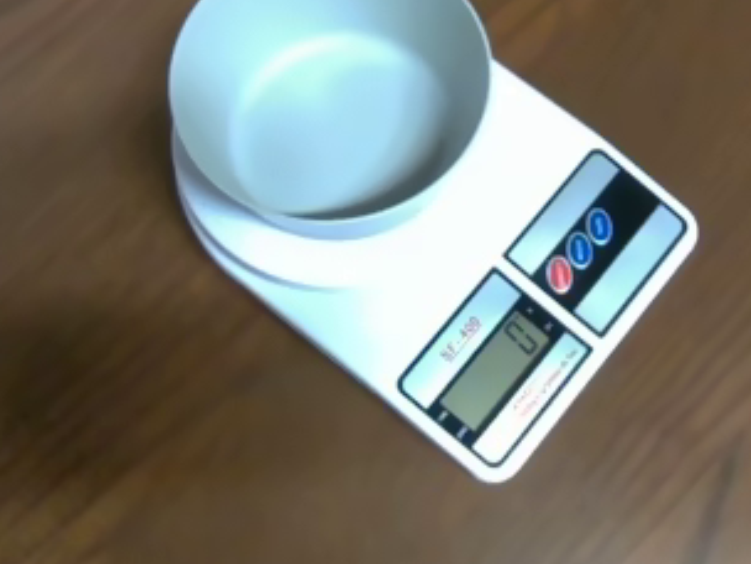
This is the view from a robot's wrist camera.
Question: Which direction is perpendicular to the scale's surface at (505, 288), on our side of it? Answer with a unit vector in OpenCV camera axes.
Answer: x=0.02, y=-0.29, z=-0.96

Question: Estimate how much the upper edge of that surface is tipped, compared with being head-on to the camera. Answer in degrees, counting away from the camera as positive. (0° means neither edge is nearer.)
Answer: 16

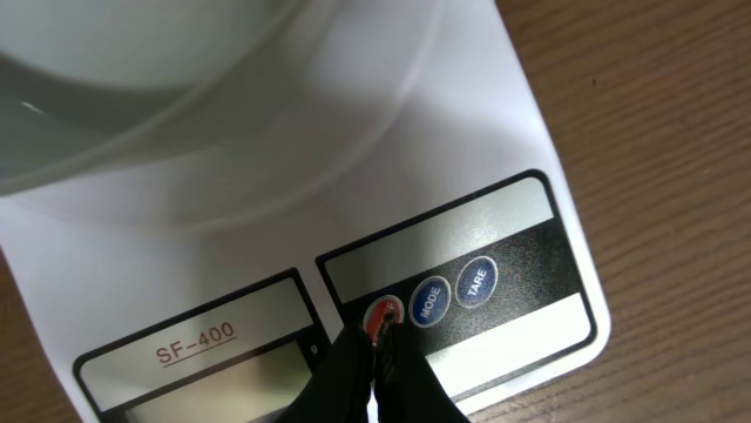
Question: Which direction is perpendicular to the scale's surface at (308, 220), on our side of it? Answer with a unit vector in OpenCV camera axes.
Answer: x=0.05, y=0.08, z=-1.00

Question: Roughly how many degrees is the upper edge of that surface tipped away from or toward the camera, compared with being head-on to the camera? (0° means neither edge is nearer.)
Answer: 6° toward the camera.

